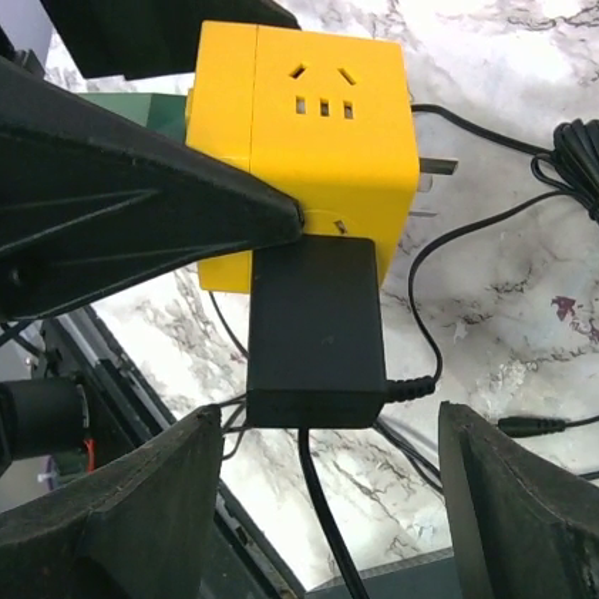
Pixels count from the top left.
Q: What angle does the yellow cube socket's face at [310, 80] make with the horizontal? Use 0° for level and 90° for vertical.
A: 56 degrees
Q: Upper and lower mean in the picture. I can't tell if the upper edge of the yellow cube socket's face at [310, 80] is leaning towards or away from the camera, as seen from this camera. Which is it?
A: Away
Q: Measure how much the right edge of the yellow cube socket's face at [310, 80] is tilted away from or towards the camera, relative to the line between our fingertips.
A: 9 degrees away
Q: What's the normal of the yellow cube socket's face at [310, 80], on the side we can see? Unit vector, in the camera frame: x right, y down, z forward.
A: [0.06, -0.55, -0.83]
